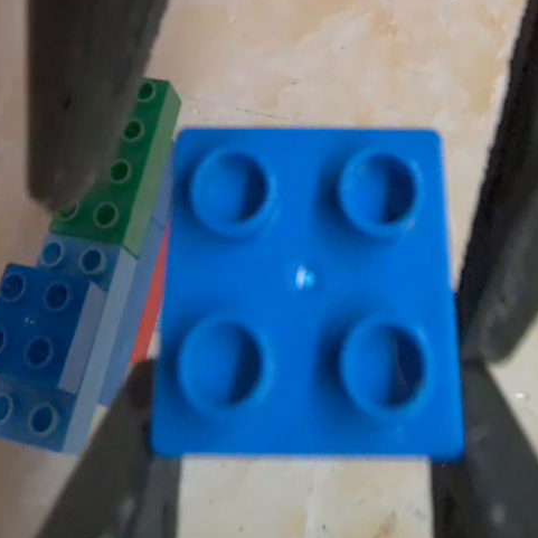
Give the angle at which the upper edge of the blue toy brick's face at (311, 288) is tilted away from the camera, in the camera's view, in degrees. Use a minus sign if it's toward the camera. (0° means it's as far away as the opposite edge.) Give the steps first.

Normal (right, down, forward): [-0.06, -0.07, -1.00]
Result: 3

